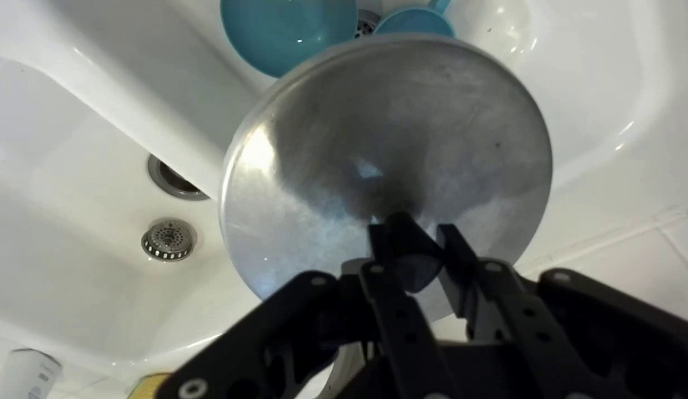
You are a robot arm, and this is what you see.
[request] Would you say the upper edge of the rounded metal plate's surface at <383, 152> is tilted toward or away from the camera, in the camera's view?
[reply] toward the camera
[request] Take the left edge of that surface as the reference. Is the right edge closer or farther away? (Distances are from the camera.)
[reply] farther away
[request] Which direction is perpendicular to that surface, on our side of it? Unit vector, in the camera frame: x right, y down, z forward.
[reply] x=0.12, y=0.54, z=-0.84
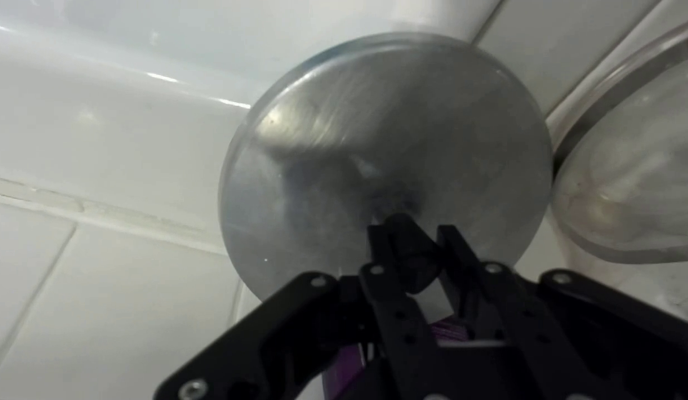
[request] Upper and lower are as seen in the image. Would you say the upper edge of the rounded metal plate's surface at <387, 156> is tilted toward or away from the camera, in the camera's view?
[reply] toward the camera
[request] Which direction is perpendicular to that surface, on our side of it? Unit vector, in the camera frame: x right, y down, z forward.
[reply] x=0.06, y=0.46, z=-0.89
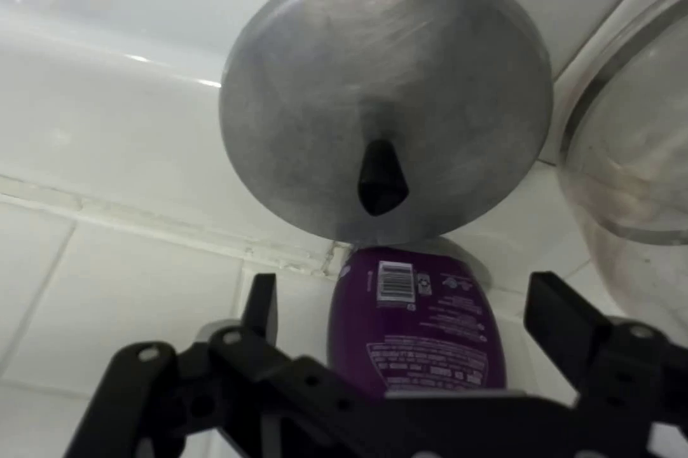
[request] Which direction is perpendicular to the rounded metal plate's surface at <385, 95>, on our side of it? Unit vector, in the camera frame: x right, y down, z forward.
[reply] x=-0.04, y=0.74, z=-0.67
